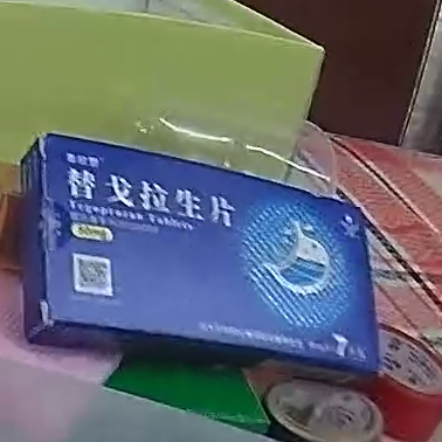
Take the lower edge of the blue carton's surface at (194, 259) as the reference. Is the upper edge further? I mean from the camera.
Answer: yes
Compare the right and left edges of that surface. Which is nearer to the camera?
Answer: the left edge
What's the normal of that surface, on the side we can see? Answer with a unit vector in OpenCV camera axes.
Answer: [0.51, -0.39, -0.77]
